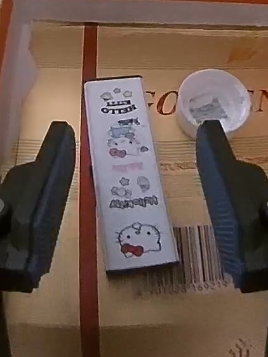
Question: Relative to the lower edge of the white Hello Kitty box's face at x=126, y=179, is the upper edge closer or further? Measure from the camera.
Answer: Further.

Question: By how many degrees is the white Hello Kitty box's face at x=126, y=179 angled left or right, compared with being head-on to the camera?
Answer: 3 deg right.

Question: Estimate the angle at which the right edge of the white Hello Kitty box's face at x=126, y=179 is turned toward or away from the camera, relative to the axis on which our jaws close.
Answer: 4 deg away from the camera.

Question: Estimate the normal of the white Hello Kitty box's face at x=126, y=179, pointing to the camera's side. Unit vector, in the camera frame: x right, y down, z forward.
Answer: [0.07, -0.32, -0.94]

